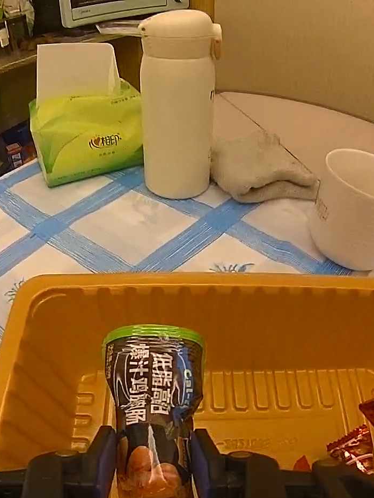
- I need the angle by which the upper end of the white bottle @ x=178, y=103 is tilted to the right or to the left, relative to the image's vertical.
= 1 deg left
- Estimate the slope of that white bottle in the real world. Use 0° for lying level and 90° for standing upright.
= 89 deg
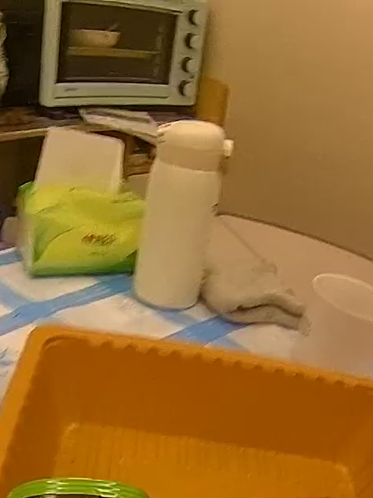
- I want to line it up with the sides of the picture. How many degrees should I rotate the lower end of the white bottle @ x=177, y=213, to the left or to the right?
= turn it 10 deg right
